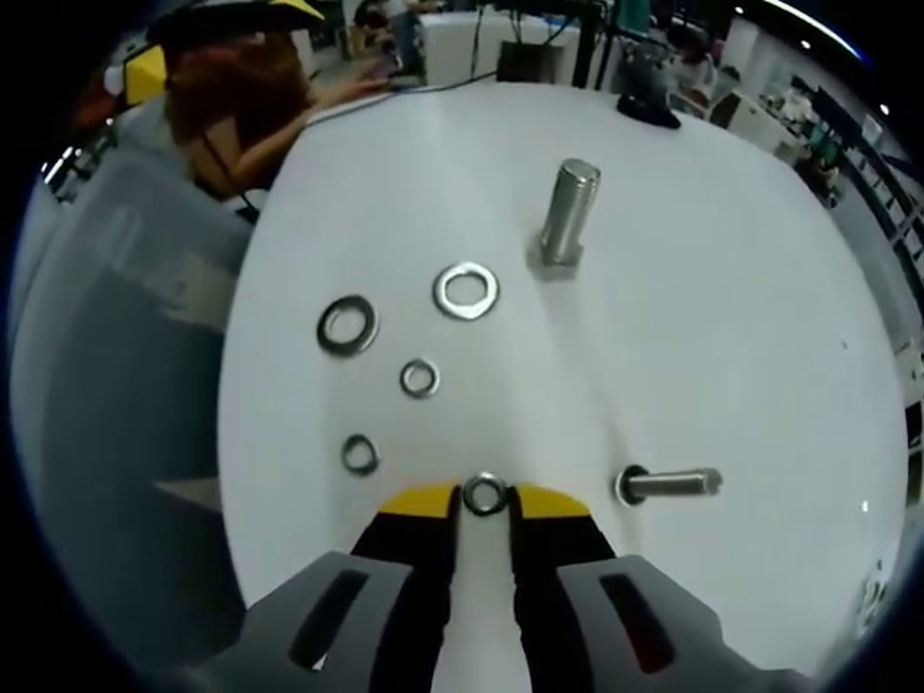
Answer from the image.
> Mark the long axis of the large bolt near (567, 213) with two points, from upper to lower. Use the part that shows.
(581, 160) and (551, 266)
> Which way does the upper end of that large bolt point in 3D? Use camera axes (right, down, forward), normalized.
x=-0.04, y=-0.44, z=-0.90
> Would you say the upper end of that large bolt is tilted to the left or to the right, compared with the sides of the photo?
right
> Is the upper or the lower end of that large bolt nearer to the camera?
upper
